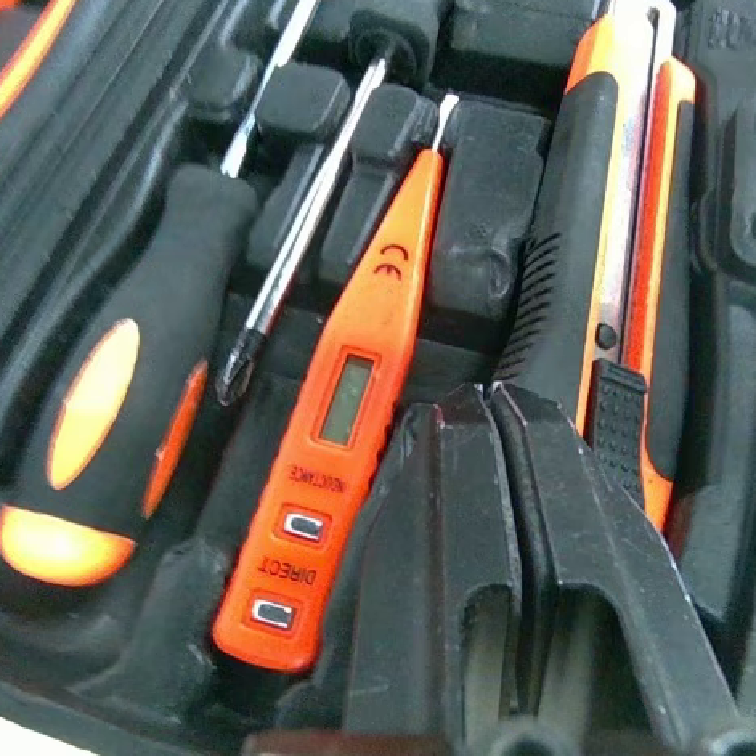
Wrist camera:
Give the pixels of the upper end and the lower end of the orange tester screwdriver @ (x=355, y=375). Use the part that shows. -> (x=454, y=96) and (x=253, y=664)
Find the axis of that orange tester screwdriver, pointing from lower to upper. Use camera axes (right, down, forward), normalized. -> [0.30, -0.89, 0.35]
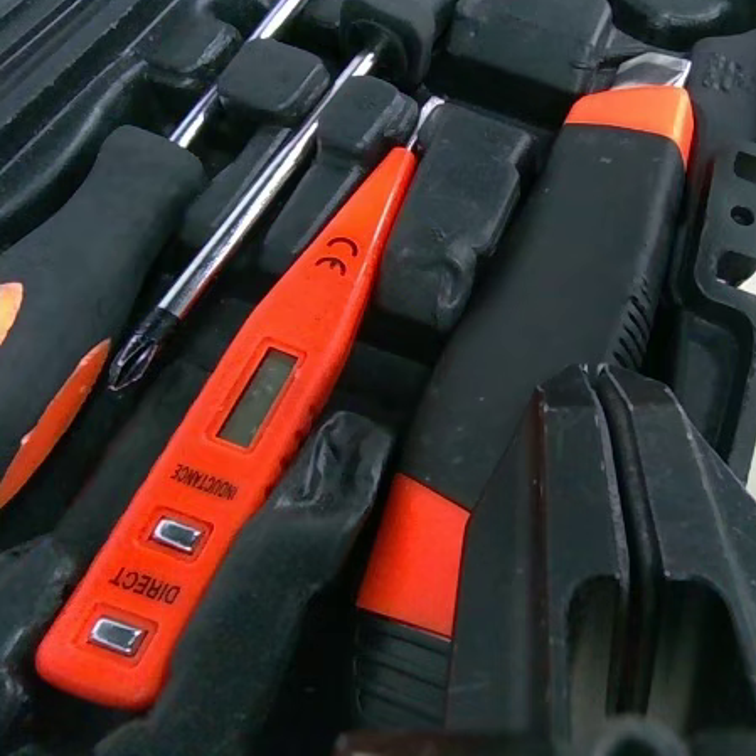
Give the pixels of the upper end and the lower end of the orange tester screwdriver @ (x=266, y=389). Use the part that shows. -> (x=421, y=139) and (x=78, y=696)
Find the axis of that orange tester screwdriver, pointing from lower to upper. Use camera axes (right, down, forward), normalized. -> [0.42, -0.82, 0.39]
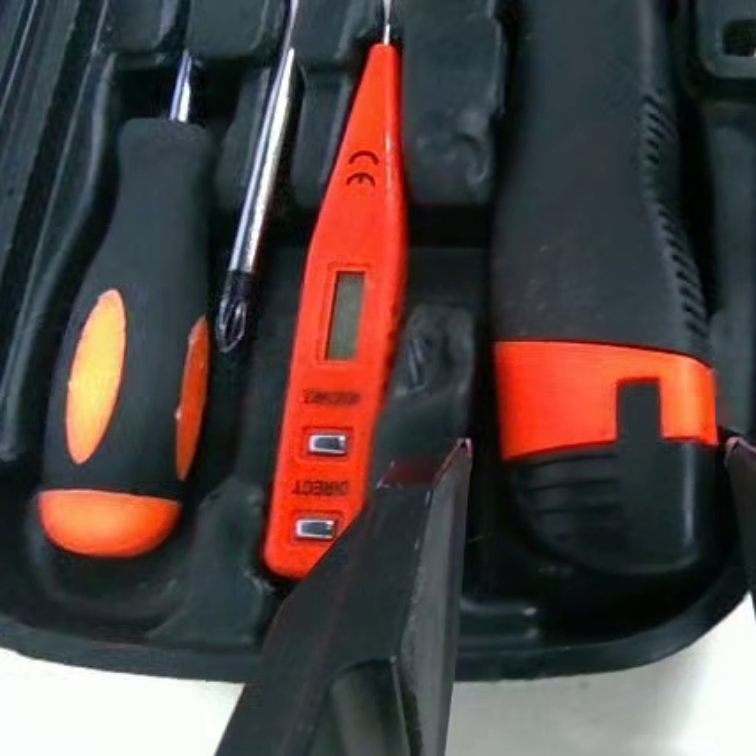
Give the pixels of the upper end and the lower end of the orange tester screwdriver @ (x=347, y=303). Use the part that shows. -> (x=397, y=3) and (x=304, y=578)
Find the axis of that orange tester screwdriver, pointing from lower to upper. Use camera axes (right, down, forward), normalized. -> [0.14, -0.94, 0.30]
